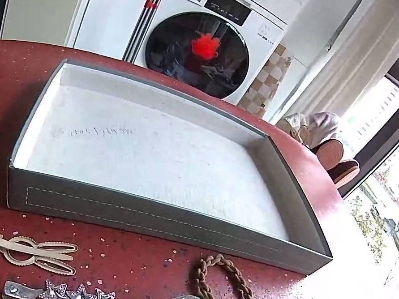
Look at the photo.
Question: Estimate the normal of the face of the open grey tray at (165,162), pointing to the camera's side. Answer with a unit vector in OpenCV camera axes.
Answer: (0.50, -0.75, -0.43)

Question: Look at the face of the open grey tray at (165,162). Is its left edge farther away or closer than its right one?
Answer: Closer.

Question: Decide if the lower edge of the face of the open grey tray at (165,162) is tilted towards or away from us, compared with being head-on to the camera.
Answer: Towards.

